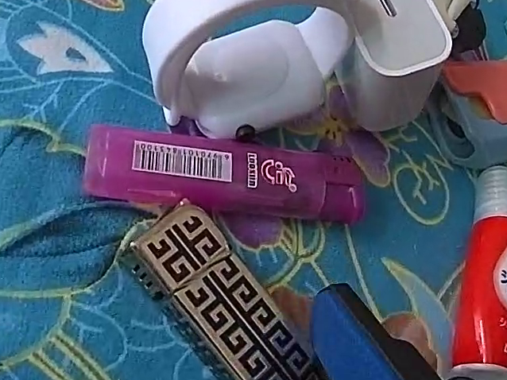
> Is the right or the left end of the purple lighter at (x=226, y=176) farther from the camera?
right
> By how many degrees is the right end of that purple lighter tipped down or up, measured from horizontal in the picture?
7° down
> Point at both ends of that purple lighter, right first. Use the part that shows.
(x=366, y=194) and (x=85, y=158)
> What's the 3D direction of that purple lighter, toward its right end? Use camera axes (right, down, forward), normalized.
(0.94, 0.12, 0.33)
